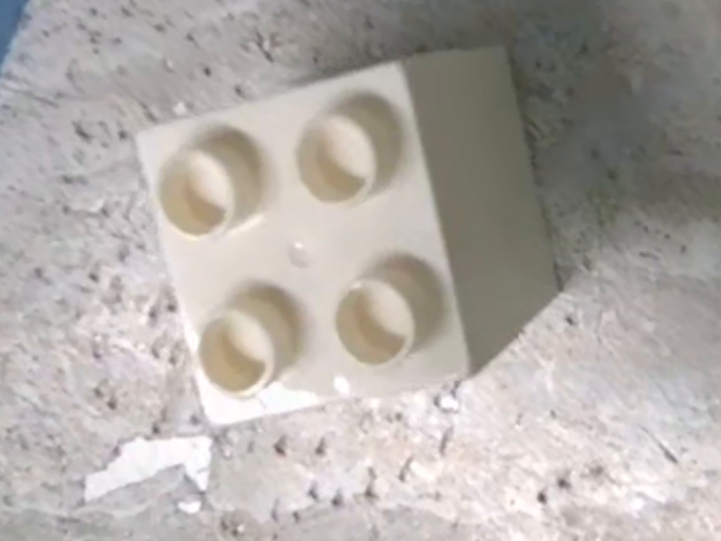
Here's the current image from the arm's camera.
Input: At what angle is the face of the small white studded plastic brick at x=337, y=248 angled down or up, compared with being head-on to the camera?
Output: 6° down
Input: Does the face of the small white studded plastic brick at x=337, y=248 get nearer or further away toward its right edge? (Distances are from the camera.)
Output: nearer
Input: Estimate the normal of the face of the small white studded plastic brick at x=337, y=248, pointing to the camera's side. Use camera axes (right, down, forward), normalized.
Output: (-0.25, 0.11, -0.96)
